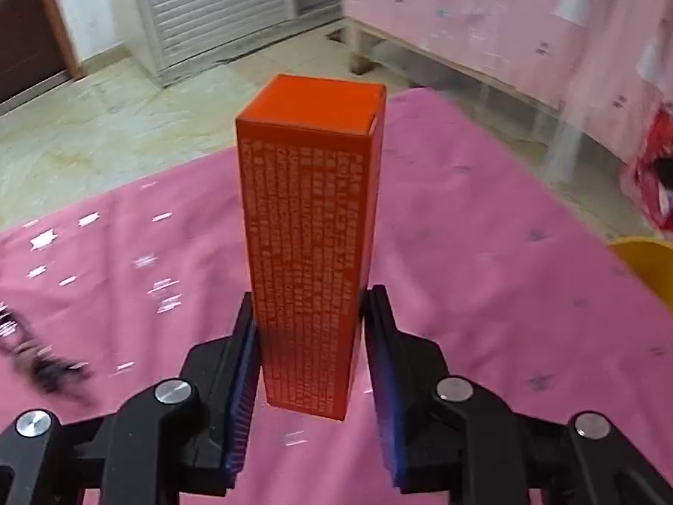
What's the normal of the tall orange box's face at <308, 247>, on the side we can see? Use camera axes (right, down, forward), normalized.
[-0.20, 0.63, -0.75]
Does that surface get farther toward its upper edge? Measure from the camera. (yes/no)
No.
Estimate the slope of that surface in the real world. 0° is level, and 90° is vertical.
79 degrees.
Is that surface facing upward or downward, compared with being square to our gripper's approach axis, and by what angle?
18 degrees downward.
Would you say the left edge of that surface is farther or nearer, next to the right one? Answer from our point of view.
Farther.
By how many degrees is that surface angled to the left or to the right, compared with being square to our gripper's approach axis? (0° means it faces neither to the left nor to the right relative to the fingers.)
15 degrees to the left.
